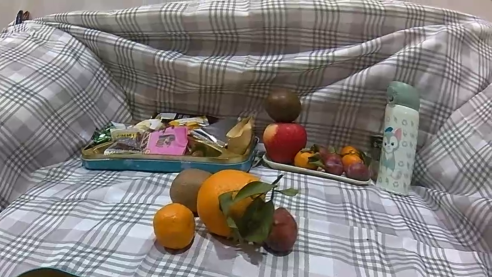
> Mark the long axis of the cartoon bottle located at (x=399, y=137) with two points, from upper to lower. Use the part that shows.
(x=402, y=81) and (x=391, y=192)
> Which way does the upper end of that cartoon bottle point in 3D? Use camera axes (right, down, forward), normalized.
(0.07, -1.00, -0.04)
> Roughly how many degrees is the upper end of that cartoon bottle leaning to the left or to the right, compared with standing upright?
6 degrees to the left
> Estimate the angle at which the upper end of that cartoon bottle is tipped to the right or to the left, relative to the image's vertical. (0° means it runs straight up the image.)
5 degrees to the right
